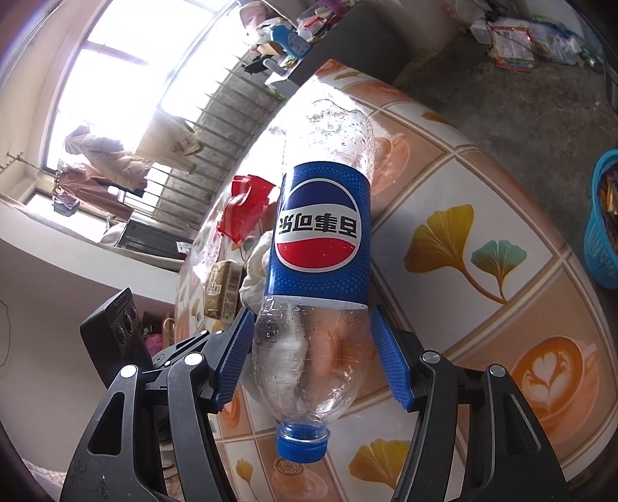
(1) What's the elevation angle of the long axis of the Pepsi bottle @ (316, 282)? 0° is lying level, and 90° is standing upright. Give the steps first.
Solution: Ends: lower (299, 463); upper (333, 100)
Axis, upper to lower (right, down, forward): [-0.10, 0.95, -0.29]
Up: [-0.72, -0.28, -0.63]
Result: 1 deg
